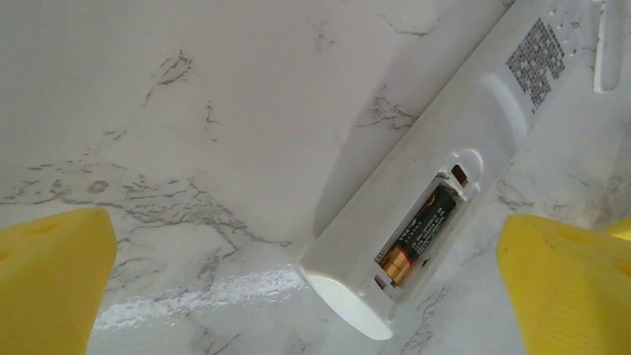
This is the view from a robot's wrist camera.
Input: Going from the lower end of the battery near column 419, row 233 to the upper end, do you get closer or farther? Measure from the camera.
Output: farther
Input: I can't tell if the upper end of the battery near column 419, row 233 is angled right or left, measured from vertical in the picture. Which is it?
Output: right
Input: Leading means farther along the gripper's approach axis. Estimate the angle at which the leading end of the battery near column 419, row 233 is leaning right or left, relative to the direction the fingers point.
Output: 44° right
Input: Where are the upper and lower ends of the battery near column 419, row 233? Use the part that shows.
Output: column 450, row 188 and column 387, row 278
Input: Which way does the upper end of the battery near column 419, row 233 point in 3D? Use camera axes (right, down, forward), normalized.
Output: [0.64, -0.71, 0.29]
